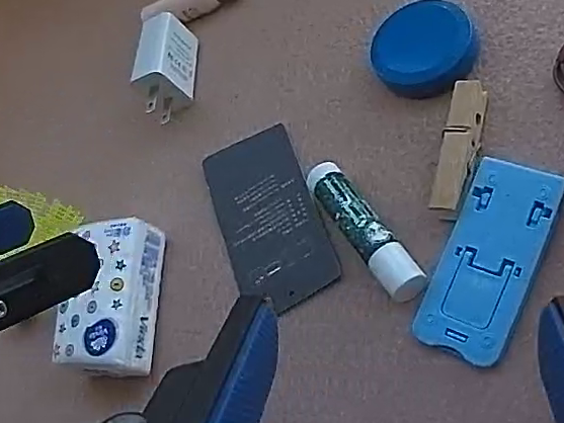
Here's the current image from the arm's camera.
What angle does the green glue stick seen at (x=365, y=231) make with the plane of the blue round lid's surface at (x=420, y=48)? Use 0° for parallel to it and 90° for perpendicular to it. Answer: 0 deg
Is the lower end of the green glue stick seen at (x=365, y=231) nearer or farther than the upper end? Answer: nearer
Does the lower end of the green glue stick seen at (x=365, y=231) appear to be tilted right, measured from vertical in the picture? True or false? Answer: true
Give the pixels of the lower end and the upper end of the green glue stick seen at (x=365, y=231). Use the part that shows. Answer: (x=414, y=298) and (x=316, y=164)
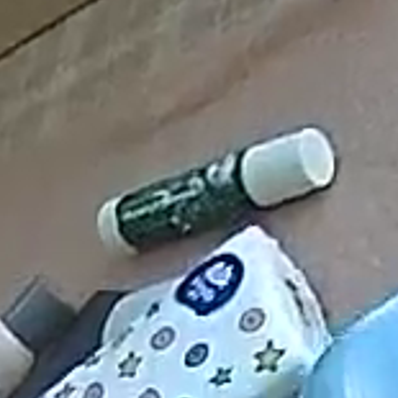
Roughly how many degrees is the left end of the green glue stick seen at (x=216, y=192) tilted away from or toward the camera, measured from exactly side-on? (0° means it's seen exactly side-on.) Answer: away from the camera by 35 deg
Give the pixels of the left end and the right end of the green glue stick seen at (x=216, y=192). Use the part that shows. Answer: (x=100, y=236) and (x=333, y=151)
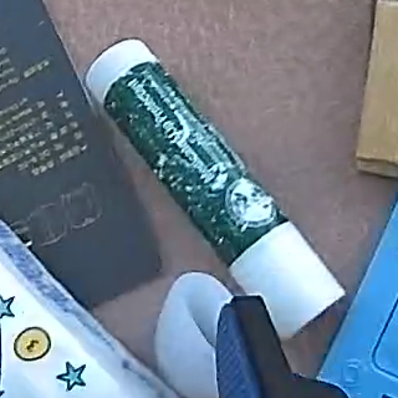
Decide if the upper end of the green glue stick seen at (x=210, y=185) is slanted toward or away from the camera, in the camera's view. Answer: away from the camera
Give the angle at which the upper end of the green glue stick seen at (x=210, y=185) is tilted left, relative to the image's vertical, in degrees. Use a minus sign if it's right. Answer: 38
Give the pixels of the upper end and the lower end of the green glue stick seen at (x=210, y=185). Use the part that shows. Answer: (x=104, y=51) and (x=315, y=319)
